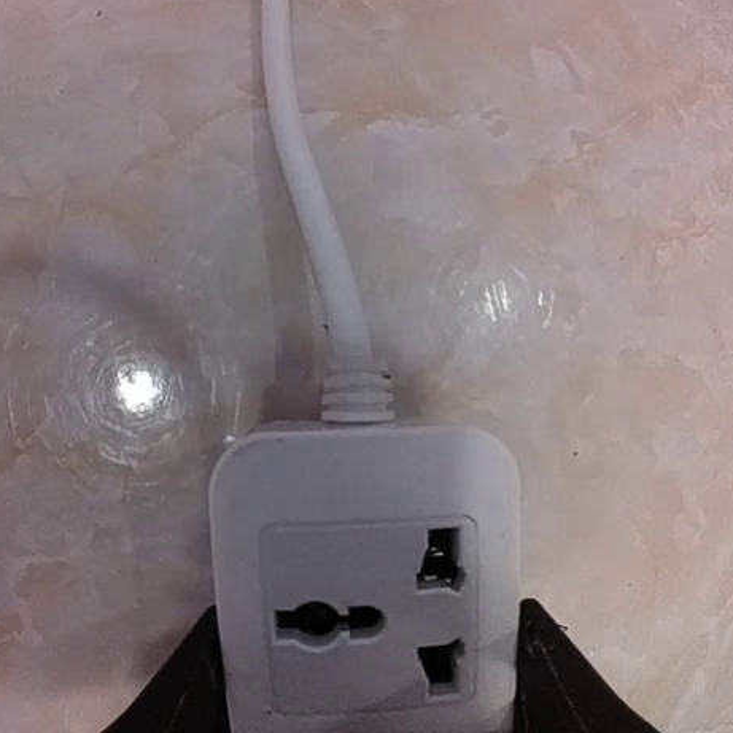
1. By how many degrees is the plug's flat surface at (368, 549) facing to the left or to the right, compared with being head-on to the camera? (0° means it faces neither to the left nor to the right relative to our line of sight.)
Right by 5 degrees
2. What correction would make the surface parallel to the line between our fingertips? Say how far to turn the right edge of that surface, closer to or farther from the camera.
Turn it closer to the camera by 5 degrees
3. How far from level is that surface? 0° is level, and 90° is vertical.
9 degrees
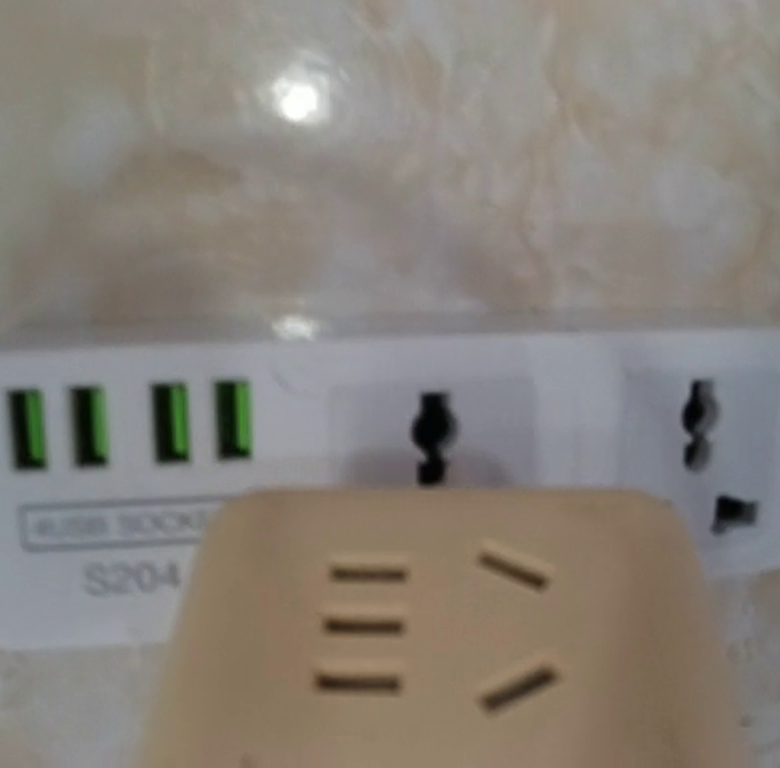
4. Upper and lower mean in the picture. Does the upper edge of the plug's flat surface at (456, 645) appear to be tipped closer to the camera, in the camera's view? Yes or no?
No
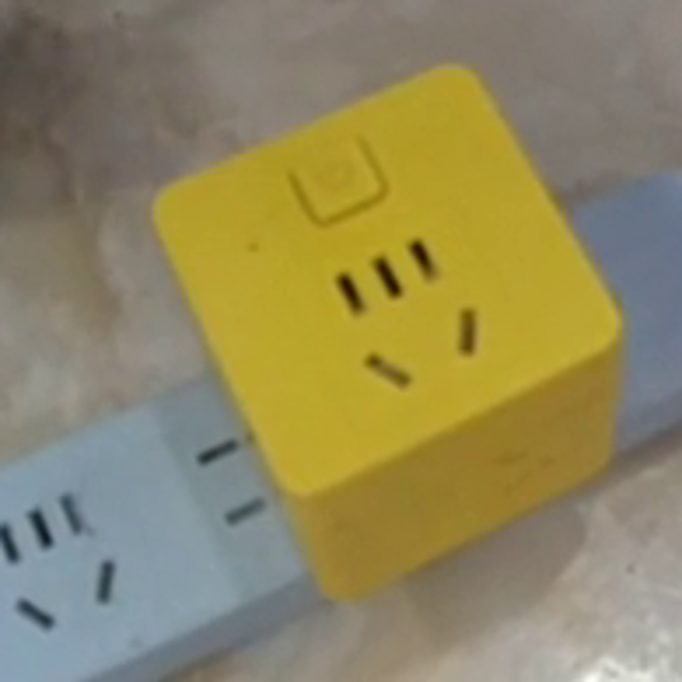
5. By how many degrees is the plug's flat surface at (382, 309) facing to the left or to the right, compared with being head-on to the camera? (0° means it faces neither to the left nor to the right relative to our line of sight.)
Left by 4 degrees
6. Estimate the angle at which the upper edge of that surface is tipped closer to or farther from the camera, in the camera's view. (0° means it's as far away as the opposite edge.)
Farther by 24 degrees
